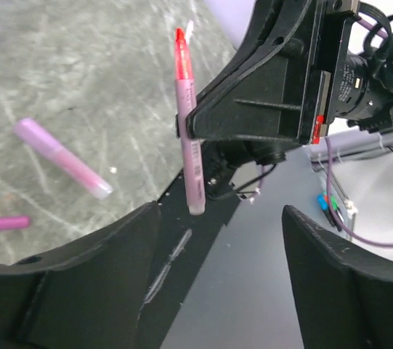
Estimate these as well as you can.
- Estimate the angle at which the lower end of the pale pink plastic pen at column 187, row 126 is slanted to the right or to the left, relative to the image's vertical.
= To the right by 6 deg.
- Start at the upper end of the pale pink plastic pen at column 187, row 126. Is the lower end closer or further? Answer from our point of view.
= Further.
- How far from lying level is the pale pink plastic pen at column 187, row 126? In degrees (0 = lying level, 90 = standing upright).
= 24 deg.
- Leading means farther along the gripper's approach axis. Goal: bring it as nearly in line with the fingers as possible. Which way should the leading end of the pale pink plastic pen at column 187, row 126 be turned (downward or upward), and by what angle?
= Turn it downward by 59 deg.
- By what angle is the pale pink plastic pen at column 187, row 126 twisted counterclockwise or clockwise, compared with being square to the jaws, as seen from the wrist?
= Counterclockwise by 4 deg.
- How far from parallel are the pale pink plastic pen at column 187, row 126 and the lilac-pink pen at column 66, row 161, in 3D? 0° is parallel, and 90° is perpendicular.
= 36 deg.
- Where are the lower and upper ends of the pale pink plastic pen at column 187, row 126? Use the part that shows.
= column 197, row 215 and column 177, row 28
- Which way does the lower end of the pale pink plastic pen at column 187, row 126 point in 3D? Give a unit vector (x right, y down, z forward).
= [0.09, 0.94, 0.32]
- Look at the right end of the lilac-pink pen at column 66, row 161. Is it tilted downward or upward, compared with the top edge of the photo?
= Downward.
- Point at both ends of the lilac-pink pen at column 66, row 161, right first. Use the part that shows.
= column 108, row 195 and column 18, row 121
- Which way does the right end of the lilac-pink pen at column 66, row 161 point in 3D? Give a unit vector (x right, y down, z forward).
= [0.65, 0.67, 0.36]
